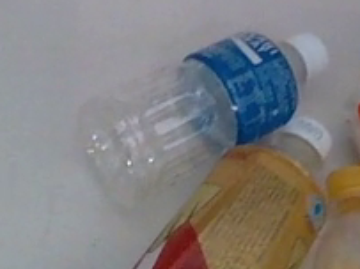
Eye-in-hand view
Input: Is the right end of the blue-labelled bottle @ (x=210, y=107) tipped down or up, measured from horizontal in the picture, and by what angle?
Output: up by 29°
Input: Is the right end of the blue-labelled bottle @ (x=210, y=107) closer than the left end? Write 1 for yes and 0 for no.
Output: 0
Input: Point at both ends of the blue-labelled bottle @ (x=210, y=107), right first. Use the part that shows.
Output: (x=323, y=45) and (x=94, y=170)
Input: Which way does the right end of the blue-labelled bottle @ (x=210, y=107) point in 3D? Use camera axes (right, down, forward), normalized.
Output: (0.81, -0.44, 0.39)
